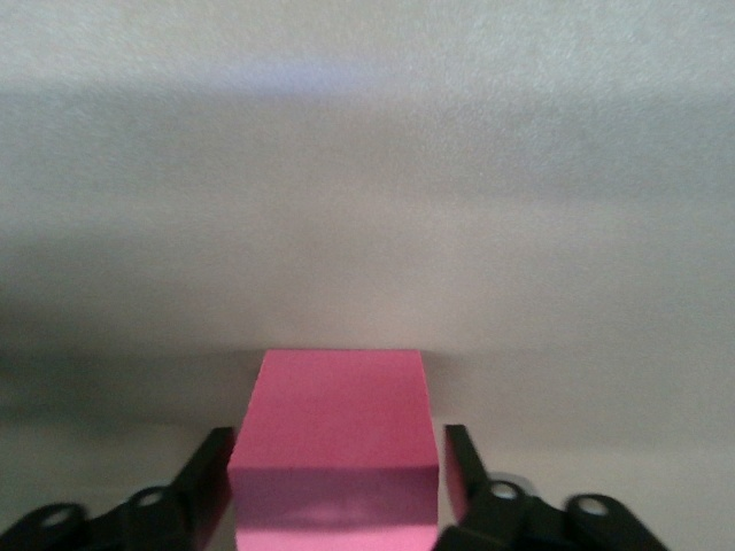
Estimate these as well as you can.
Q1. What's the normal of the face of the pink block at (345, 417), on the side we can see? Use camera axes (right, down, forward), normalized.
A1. x=0.00, y=-0.93, z=-0.37

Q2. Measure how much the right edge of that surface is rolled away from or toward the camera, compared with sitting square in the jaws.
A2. Away by 1°.

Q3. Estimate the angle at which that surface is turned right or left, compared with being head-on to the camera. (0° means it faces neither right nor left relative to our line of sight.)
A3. Left by 2°.

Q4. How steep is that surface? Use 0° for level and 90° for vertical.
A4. 90°.

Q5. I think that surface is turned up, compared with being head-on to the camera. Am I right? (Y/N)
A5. Y

